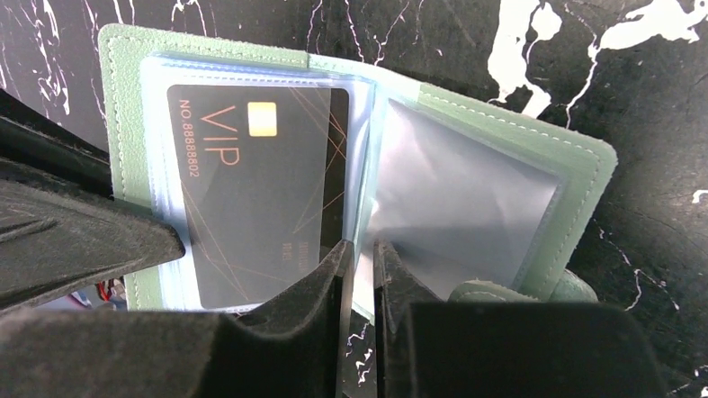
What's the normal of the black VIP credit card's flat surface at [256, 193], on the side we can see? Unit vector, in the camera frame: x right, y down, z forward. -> x=0.17, y=0.44, z=-0.88
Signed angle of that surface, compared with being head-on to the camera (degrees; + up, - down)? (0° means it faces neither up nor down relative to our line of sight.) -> -26
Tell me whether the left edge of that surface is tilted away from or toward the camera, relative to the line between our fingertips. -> Toward the camera.
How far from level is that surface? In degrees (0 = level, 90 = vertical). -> 47°.
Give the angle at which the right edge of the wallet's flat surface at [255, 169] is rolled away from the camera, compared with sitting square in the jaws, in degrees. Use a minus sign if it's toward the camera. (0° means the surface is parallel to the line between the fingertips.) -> 12
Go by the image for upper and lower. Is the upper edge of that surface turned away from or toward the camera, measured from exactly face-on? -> Toward the camera.
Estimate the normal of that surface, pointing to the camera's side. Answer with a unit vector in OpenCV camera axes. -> x=0.17, y=0.43, z=-0.89
